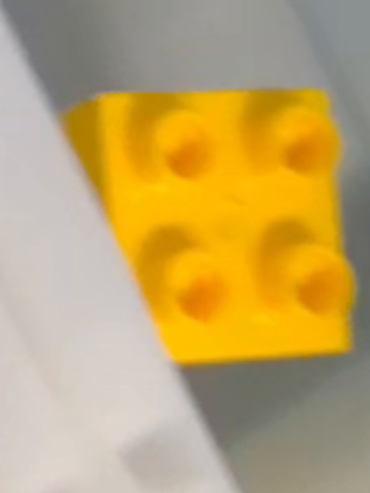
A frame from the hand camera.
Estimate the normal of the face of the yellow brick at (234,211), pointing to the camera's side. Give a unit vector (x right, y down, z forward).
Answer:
[0.62, -0.27, -0.74]
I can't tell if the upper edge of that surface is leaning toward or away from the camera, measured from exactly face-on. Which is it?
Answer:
away
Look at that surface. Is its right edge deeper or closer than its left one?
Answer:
deeper
